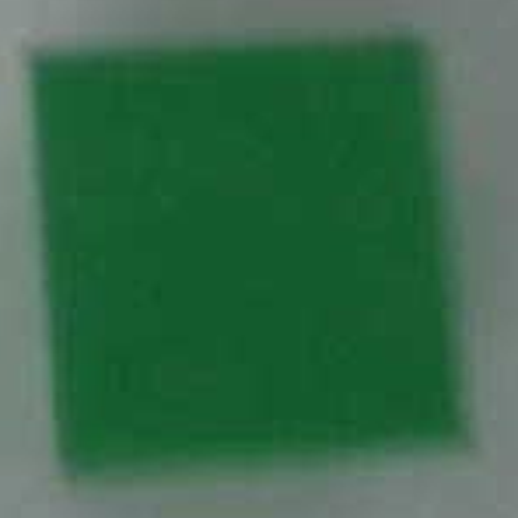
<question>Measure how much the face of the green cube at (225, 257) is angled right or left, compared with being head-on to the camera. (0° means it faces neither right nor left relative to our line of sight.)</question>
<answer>right by 4 degrees</answer>
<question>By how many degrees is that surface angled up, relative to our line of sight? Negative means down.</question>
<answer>6</answer>
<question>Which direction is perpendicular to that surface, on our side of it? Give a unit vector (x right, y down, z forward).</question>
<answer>[0.09, -0.10, -0.99]</answer>
